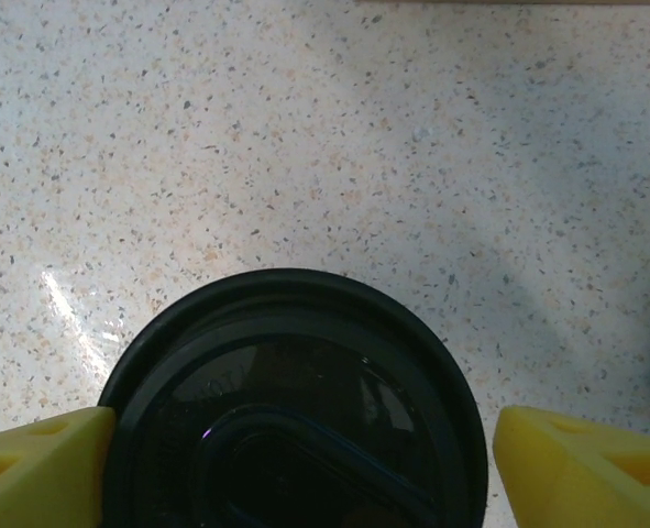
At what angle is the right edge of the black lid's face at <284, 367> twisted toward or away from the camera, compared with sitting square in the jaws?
0 degrees.

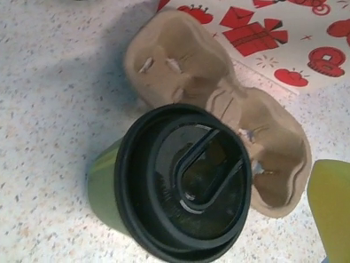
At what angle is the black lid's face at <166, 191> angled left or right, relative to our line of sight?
31 degrees right.

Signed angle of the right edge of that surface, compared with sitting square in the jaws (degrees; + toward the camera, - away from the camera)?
-29

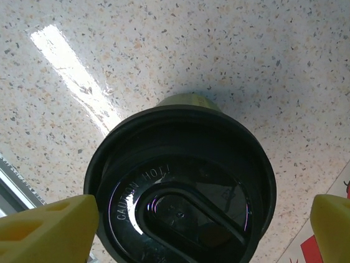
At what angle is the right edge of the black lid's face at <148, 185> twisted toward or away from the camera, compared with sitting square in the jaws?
2 degrees away from the camera.

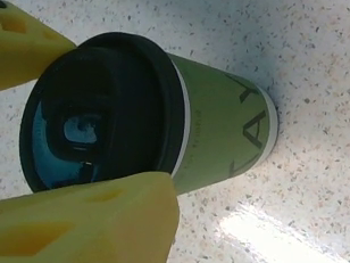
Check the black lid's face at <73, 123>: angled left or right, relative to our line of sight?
Left.

